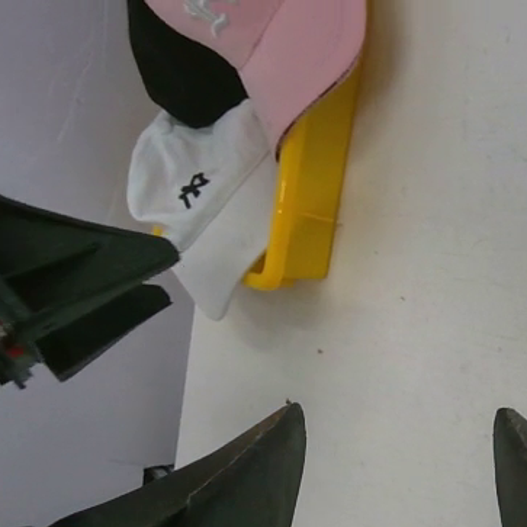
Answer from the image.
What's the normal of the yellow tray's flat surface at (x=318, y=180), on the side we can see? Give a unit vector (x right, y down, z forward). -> (0.60, 0.12, -0.79)
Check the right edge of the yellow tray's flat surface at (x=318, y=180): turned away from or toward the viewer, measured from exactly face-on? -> away from the viewer
